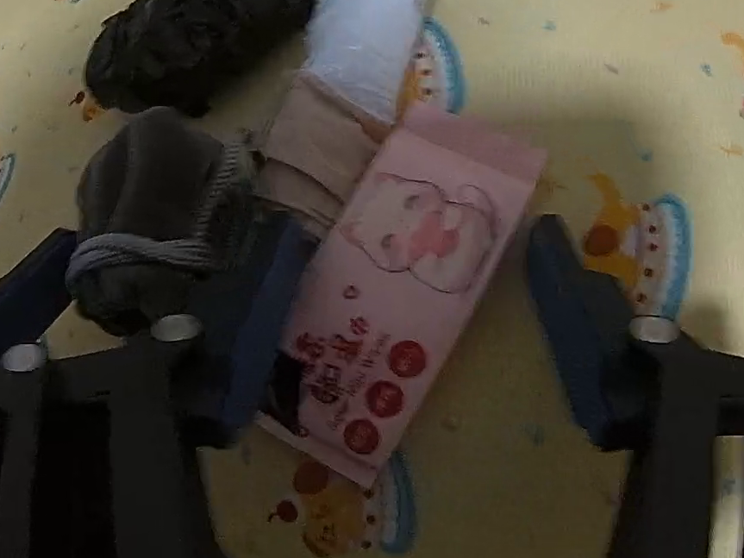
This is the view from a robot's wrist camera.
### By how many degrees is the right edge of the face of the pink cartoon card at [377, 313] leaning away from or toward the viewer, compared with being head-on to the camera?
Toward the viewer by 11°.

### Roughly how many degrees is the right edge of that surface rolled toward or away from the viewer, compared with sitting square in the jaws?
Toward the viewer by 8°.

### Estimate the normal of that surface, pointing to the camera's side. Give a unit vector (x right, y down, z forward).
(-0.20, -0.16, -0.97)

